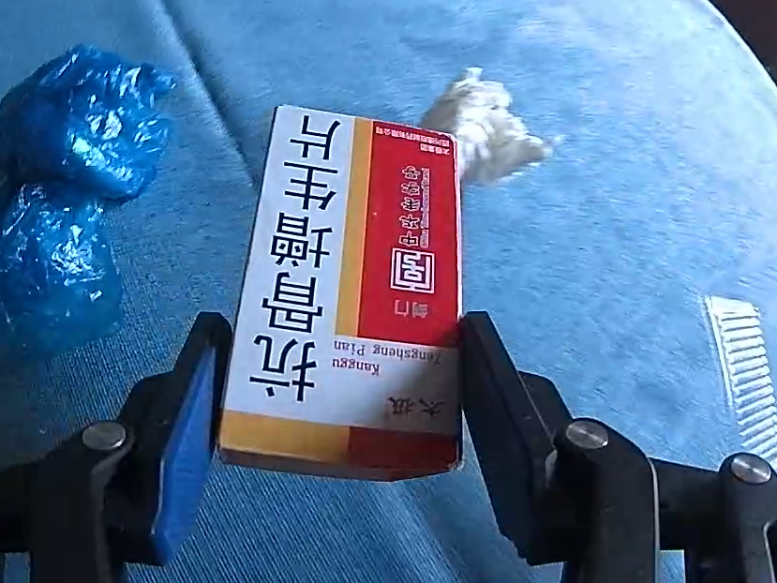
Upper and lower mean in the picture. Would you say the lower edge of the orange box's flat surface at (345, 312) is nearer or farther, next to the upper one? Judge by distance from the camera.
Nearer
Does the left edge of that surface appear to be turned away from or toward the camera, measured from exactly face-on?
Toward
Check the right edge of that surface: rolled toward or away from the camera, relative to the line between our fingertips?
Away
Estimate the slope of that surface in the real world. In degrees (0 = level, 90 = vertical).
7°
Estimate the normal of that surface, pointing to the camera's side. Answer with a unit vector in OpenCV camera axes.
x=0.24, y=-0.37, z=-0.90
